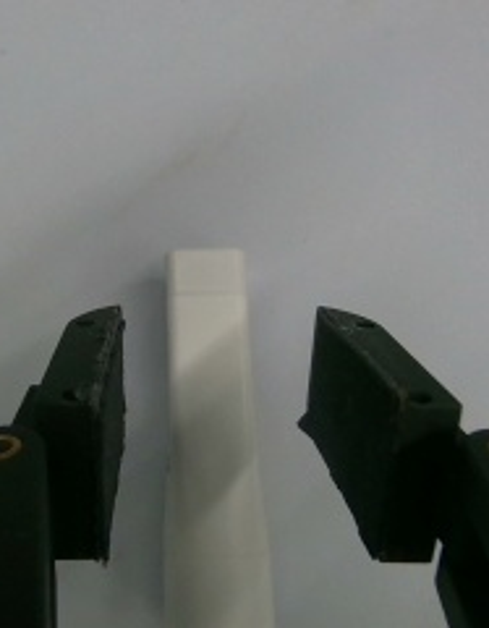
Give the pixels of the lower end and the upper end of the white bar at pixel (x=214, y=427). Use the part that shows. (x=221, y=626) and (x=207, y=250)
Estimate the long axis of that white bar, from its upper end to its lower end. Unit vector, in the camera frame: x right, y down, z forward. x=0.05, y=0.95, z=-0.29
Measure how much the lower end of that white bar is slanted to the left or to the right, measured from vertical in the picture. right by 2 degrees
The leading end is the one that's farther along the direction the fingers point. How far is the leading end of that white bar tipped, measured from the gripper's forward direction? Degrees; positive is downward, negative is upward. -54
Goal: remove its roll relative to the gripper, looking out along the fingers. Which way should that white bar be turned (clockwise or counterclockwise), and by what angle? turn it CW by 1 degree
